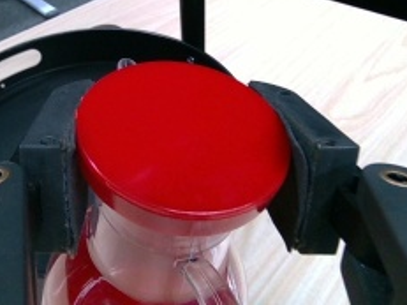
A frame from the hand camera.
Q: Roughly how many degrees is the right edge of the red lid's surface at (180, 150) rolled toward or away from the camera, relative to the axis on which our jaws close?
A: 4 deg away
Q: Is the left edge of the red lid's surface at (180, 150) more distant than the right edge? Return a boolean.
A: false
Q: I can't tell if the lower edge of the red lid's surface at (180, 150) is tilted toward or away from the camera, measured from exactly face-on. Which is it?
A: toward
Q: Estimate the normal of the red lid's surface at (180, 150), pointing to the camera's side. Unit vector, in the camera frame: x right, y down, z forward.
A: (0.19, -0.66, -0.73)
